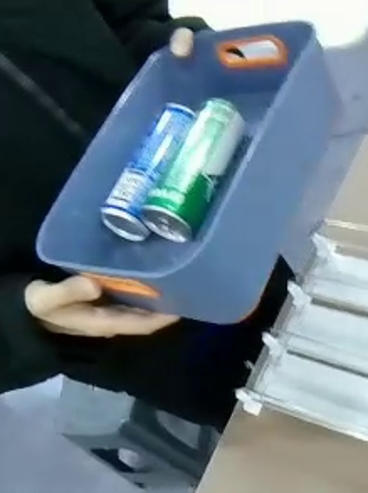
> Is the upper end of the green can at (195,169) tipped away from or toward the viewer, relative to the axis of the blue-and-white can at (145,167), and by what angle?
Away from the viewer by 3°
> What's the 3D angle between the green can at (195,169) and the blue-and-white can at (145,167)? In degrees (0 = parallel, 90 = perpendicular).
4°
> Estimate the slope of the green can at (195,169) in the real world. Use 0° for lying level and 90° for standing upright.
0°
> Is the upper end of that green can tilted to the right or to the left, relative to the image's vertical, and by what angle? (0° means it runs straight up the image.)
To the right by 28°
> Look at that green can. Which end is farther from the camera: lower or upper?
The upper end
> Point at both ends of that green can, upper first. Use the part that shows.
(231,103) and (161,236)
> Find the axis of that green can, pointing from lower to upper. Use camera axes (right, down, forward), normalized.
x=0.40, y=-0.84, z=0.36
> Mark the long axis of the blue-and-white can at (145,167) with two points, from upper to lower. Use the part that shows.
(184,106) and (109,230)
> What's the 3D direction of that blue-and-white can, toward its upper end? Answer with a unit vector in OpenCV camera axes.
x=0.44, y=-0.84, z=0.31
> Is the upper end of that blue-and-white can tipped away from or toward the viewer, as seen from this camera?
Away from the viewer
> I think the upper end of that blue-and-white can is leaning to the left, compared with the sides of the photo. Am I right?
No
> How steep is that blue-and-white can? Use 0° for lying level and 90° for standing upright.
1°
